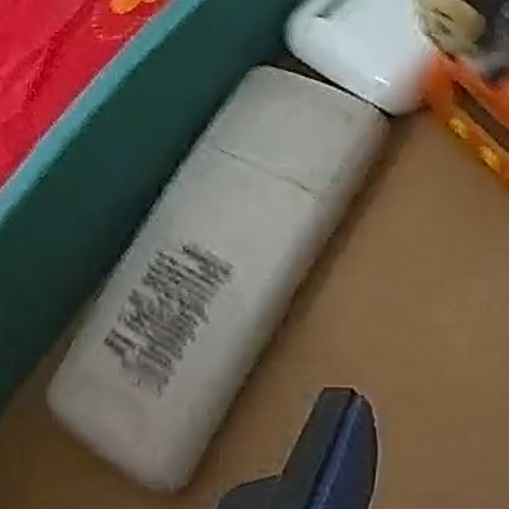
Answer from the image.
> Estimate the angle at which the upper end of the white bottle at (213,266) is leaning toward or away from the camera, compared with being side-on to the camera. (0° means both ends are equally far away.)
9 deg away from the camera
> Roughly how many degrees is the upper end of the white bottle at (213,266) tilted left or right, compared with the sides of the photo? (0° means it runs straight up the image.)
31 deg right
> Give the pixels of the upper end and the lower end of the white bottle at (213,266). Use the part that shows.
(333,79) and (102,458)
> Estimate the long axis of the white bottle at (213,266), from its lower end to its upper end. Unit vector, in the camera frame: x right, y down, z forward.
(0.52, -0.84, 0.18)
